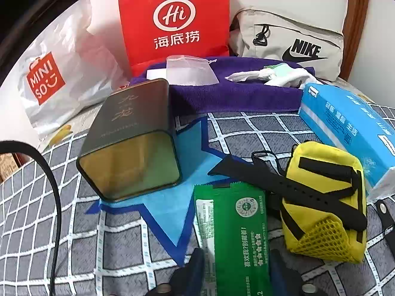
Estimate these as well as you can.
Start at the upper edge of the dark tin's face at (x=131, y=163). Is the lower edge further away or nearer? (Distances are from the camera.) further away
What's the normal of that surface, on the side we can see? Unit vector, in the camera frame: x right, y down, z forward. [0.16, 0.63, -0.76]
